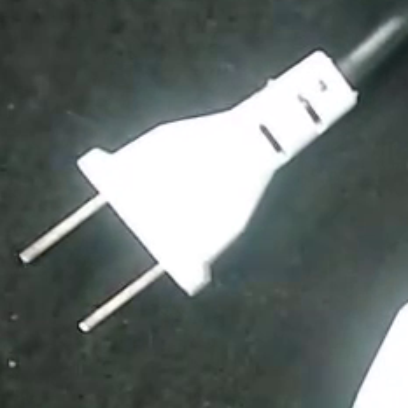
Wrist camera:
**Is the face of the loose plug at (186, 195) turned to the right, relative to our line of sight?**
No.

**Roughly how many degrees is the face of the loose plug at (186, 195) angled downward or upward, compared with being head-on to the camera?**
12° up.

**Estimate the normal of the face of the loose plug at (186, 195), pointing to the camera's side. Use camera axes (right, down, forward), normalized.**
x=-0.15, y=-0.20, z=-0.97

